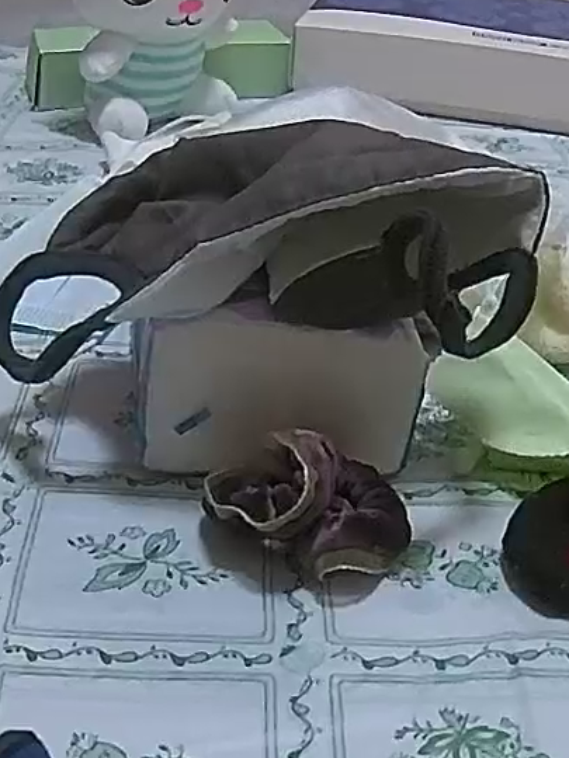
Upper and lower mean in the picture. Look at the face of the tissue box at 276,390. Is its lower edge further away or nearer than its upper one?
Further away.
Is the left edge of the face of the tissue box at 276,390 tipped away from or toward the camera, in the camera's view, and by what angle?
6 deg toward.
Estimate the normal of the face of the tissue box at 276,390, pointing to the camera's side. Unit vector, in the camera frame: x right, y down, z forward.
x=0.09, y=0.51, z=-0.86
